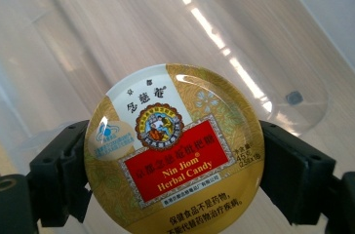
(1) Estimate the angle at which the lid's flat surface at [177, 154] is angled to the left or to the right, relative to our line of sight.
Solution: 6° right
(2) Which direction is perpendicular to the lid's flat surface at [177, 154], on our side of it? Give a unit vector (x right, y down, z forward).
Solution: x=0.11, y=-0.01, z=-0.99
